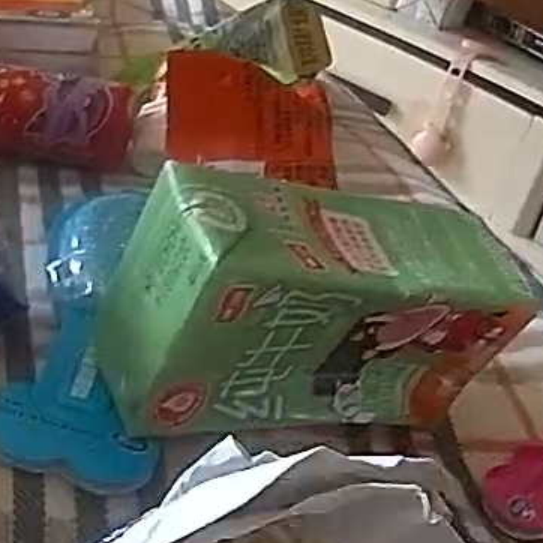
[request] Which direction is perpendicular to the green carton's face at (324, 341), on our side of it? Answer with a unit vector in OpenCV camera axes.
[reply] (0.35, 0.68, -0.65)
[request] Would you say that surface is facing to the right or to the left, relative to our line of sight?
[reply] Right
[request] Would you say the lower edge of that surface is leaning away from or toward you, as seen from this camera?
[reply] Away
